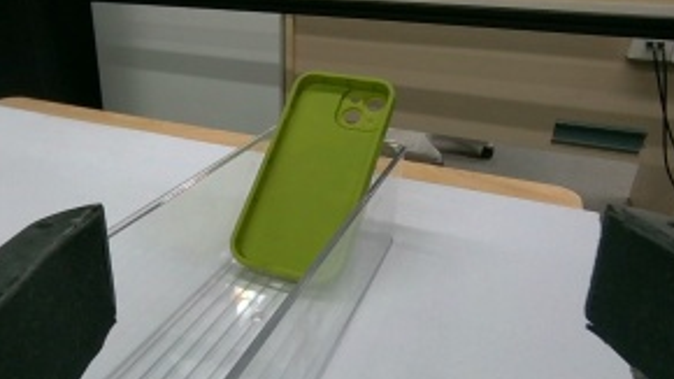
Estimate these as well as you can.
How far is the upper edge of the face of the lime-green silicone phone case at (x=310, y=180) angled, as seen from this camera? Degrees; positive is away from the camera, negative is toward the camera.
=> 29
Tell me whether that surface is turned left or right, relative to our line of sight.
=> left
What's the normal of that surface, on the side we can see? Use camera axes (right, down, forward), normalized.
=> [-0.14, -0.46, -0.88]
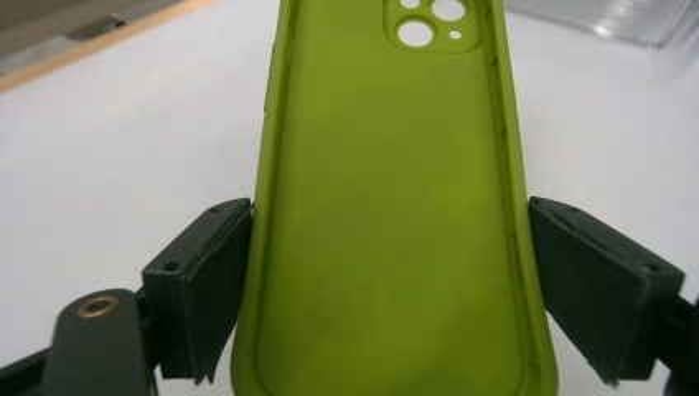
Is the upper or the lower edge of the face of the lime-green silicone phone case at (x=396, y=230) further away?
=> upper
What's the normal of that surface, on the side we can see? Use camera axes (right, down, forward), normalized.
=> [-0.02, -0.35, -0.94]
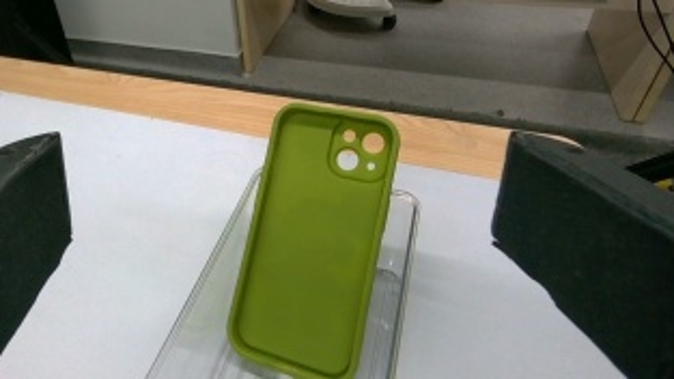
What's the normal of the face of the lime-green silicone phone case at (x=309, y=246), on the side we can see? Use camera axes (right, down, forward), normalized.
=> [-0.08, -0.11, -0.99]
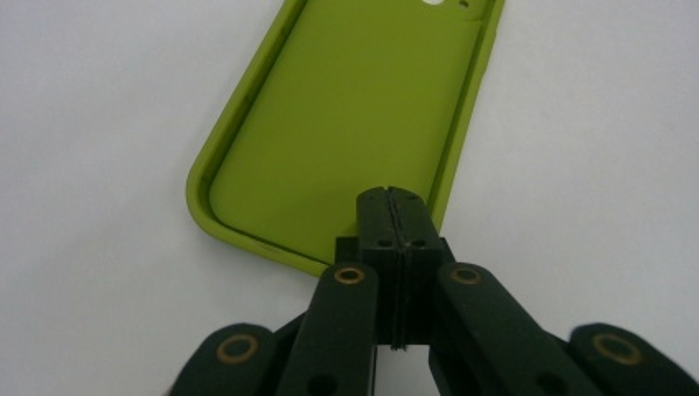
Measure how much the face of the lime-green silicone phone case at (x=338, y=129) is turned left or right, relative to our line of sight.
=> 4 degrees right
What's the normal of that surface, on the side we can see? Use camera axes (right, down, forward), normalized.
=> [0.09, -0.27, -0.96]
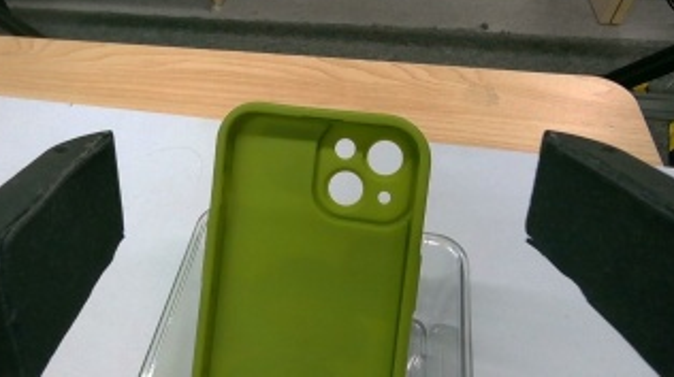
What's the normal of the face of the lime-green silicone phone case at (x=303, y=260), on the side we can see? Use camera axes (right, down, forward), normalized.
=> [-0.03, 0.08, -1.00]
